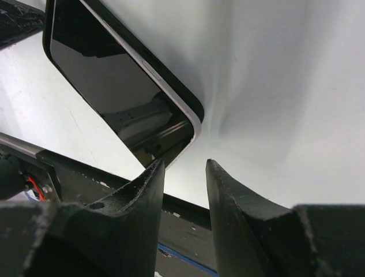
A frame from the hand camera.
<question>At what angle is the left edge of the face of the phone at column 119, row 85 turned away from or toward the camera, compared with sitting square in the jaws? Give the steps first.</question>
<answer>Normal (right, down, forward): (-0.55, 0.39, -0.74)
Line between the fingertips: (1.00, -0.01, -0.01)
Result: Away from the camera by 33 degrees</answer>
